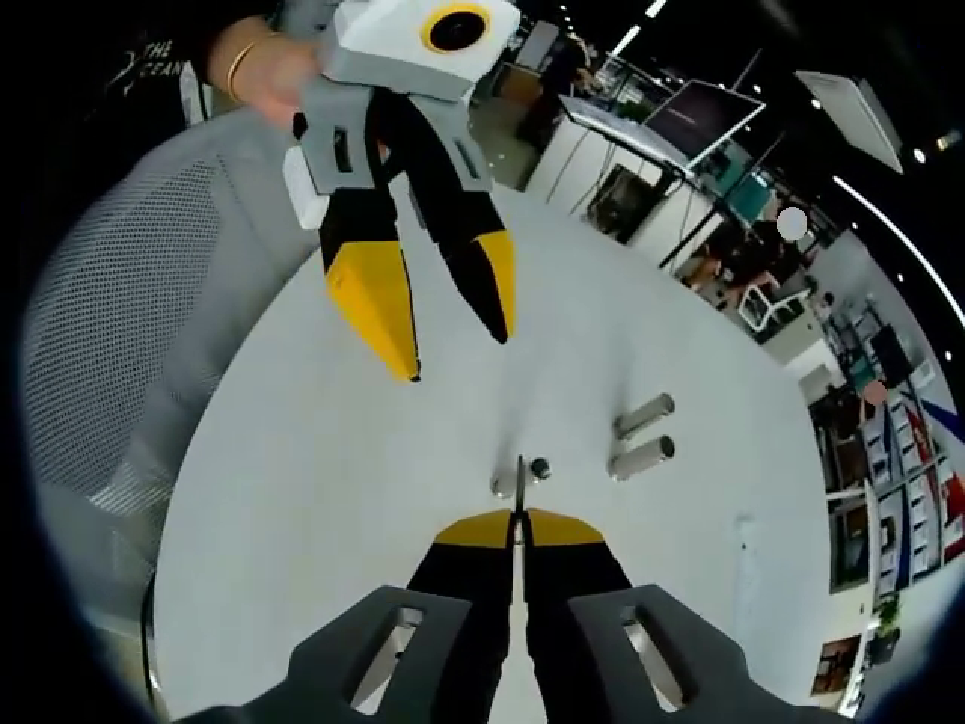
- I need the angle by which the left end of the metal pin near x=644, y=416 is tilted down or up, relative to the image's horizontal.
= 28° down.
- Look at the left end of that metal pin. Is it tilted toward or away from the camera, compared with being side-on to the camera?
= Away.
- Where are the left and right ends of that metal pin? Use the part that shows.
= x=613, y=432 and x=673, y=400
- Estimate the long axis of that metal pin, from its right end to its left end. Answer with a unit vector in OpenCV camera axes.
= [-0.35, 0.49, 0.80]
